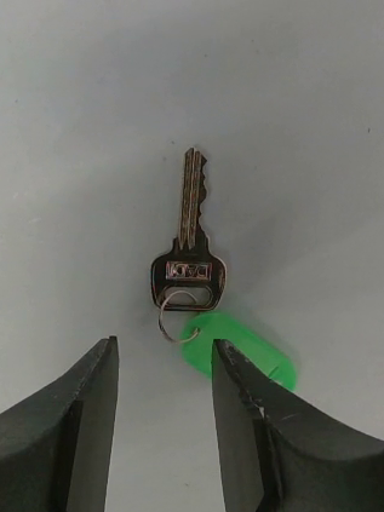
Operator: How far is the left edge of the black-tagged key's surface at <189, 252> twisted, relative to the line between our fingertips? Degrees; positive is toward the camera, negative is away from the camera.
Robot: 7
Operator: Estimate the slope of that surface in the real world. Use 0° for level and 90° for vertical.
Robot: 3 degrees
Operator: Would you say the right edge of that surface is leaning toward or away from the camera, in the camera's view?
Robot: away from the camera
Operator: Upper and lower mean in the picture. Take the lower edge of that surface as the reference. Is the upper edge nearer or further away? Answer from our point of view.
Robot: nearer
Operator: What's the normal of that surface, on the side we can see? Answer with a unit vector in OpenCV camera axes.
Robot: [0.16, 0.18, -0.97]
